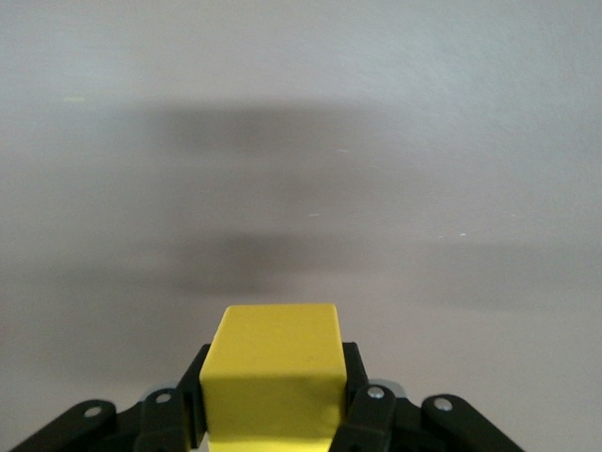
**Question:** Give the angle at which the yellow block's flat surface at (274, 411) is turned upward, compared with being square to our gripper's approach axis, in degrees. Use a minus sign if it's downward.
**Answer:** -6

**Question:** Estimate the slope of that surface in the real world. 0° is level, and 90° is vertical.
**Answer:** 8°

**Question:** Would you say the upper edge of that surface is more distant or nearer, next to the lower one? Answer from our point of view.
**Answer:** nearer

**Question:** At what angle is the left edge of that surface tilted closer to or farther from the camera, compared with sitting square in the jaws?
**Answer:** 3° farther

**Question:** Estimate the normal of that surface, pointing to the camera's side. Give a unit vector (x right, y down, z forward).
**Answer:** (-0.04, 0.21, -0.98)

